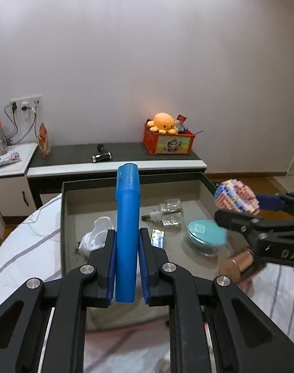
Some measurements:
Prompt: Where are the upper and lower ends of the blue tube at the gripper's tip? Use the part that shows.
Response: 129,163 and 124,302

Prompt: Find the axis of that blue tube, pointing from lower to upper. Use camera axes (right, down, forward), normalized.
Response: x=-0.01, y=-0.92, z=0.40

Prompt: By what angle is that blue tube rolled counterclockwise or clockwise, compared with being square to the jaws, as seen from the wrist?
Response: 3 deg clockwise

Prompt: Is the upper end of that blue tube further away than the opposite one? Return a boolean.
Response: true

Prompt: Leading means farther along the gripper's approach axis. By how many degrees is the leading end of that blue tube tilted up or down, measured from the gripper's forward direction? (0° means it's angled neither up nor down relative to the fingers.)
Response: 52 deg up

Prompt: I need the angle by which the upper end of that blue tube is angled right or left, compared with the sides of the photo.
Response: 2 deg right

